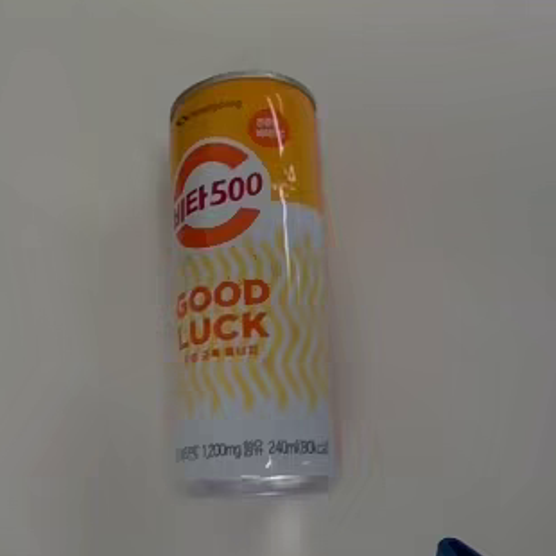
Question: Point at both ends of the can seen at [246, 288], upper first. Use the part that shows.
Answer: [243, 72] and [250, 492]

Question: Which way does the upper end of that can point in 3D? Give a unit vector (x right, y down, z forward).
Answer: x=-0.03, y=-0.94, z=0.33

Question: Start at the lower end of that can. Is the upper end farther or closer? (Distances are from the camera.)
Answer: farther

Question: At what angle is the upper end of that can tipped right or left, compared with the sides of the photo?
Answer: left by 1°

